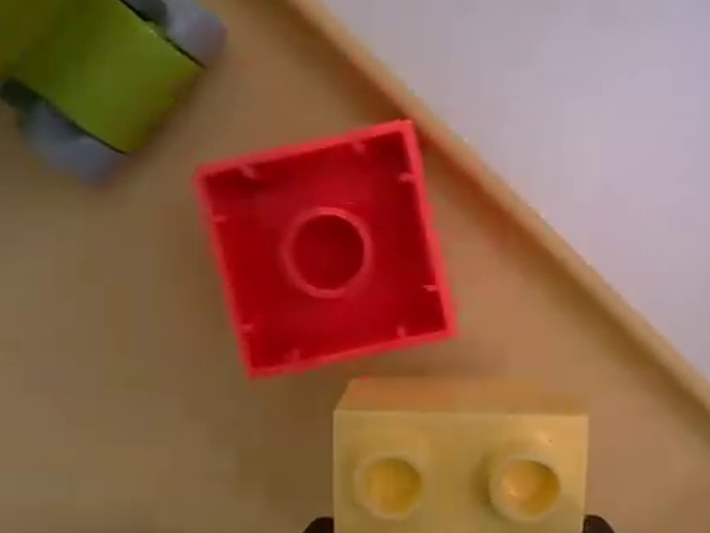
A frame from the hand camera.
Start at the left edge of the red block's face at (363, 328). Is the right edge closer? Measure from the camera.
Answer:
Yes.
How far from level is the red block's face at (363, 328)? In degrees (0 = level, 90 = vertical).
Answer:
9 deg.
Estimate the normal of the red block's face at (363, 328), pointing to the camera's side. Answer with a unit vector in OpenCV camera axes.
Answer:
[-0.22, 0.02, -0.98]
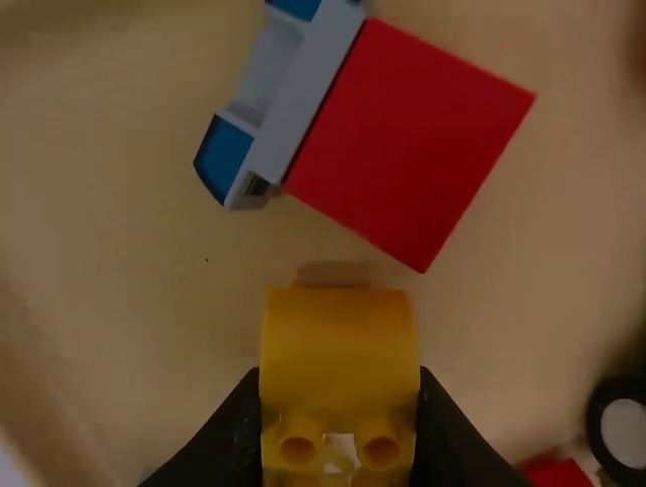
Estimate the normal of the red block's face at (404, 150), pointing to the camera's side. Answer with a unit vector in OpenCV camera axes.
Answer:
[-0.31, 0.10, -0.95]
